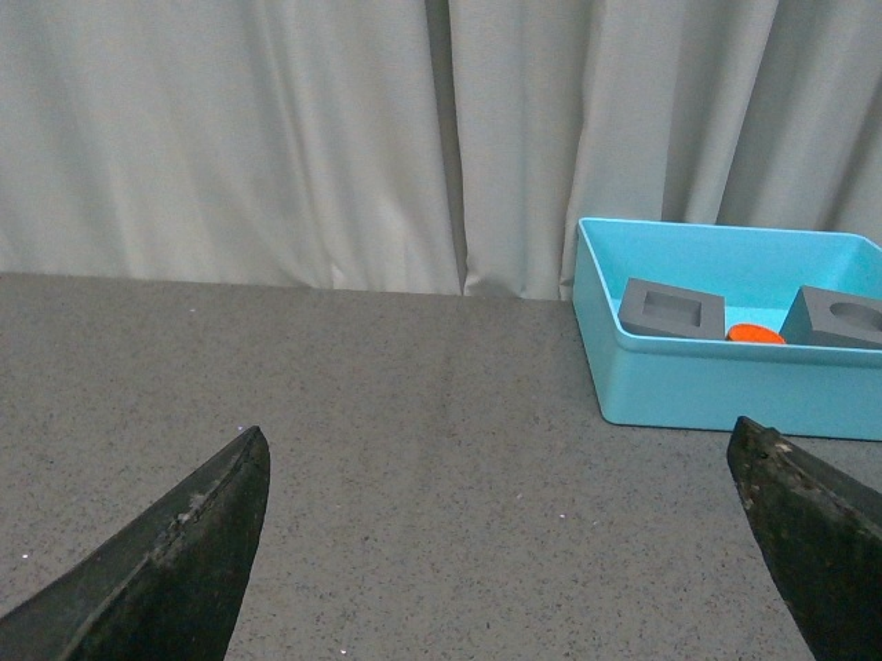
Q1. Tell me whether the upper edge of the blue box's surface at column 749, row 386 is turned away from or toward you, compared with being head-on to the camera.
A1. toward me

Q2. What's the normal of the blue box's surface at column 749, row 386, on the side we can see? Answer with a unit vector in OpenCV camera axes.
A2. [-0.06, 0.64, -0.77]

